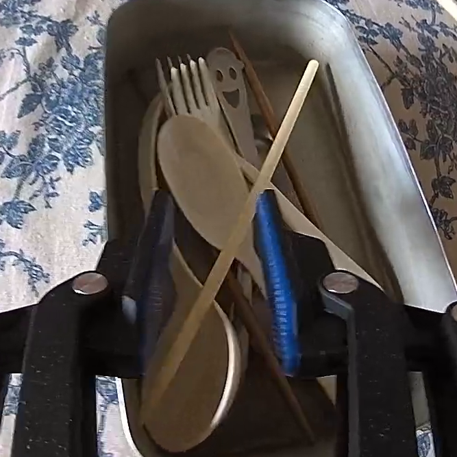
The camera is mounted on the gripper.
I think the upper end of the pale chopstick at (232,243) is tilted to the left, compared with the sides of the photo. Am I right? No
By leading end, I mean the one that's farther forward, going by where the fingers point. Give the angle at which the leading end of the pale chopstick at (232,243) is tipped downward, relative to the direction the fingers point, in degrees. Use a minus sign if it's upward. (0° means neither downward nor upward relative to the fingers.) -30
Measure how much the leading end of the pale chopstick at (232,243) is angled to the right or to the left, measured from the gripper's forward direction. 28° to the right
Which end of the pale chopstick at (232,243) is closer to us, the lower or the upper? The lower end
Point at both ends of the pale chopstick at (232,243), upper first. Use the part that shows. (315,60) and (140,418)
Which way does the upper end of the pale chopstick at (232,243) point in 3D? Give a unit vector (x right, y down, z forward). [0.39, -0.81, 0.44]
